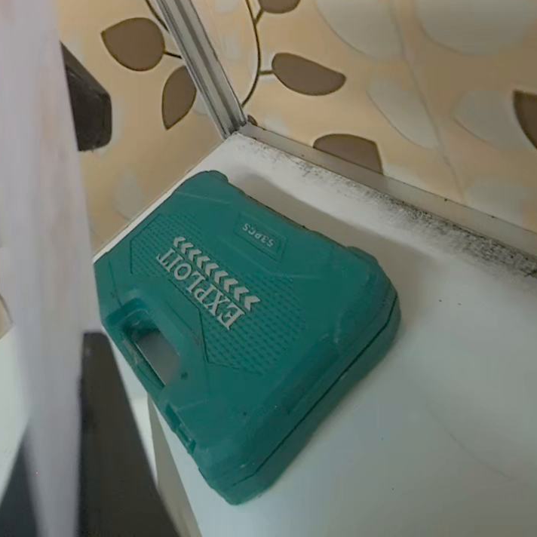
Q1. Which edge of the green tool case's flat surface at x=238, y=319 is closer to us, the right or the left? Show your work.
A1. Normal (right, down, forward): [-0.32, -0.62, -0.72]
Result: right

